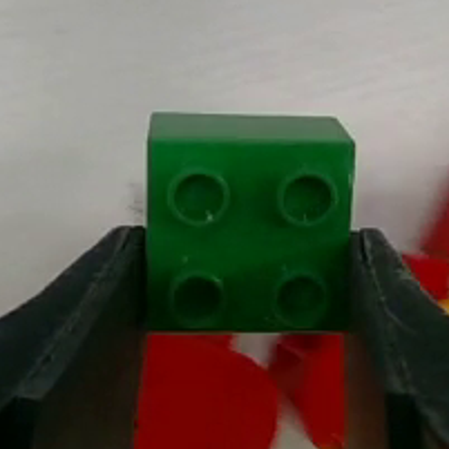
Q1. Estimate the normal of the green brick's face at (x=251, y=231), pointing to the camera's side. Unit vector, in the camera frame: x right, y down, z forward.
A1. x=0.03, y=0.29, z=-0.96

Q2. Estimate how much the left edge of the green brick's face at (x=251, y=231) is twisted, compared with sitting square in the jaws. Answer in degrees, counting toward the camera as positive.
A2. 5

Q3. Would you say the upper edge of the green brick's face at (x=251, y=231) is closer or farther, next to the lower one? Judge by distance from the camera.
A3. Closer.

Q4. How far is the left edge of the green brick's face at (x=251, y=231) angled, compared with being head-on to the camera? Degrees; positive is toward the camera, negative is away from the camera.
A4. 3

